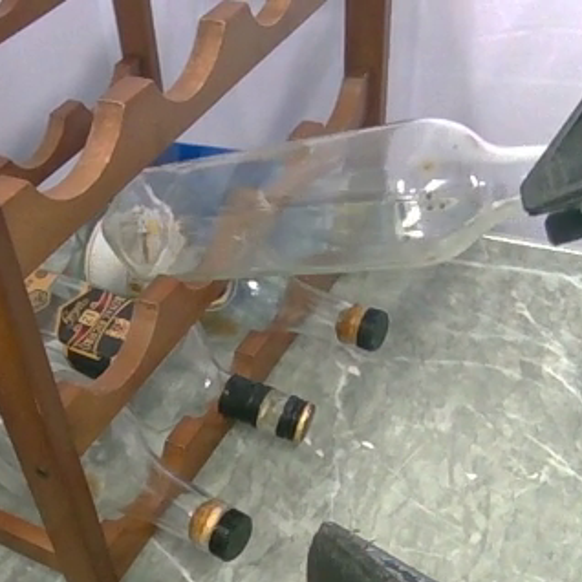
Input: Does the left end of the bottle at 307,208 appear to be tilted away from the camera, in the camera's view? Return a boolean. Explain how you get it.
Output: Ends: left 101,236; right 542,178
Axis, right to left (right, down, forward): x=-0.88, y=0.04, z=0.48
Result: True
